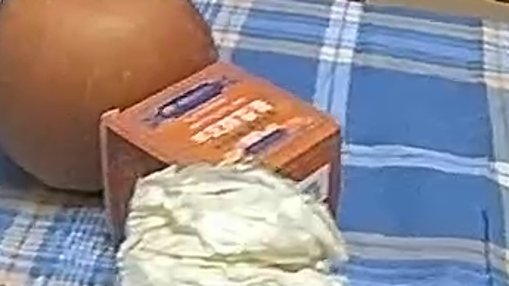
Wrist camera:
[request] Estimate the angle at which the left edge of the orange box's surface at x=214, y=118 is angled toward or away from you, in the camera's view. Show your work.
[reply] Normal (right, down, forward): [0.03, -0.83, -0.56]
Result: Toward by 1°
